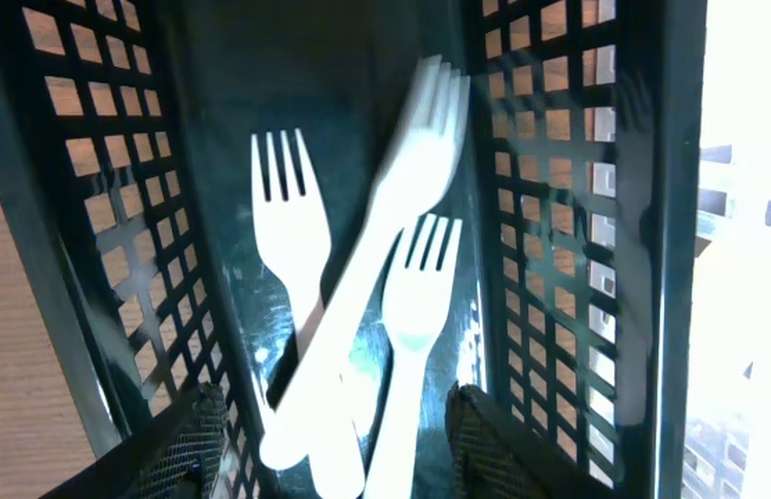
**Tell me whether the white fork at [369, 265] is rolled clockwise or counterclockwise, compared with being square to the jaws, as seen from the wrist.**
clockwise

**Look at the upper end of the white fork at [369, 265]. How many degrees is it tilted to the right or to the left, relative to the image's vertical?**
to the right by 26°

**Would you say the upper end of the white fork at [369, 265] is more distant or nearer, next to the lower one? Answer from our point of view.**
nearer

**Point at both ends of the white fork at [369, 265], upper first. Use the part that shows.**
[464, 68] and [274, 460]

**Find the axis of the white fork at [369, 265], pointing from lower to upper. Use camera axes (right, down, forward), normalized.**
[0.43, -0.88, -0.18]

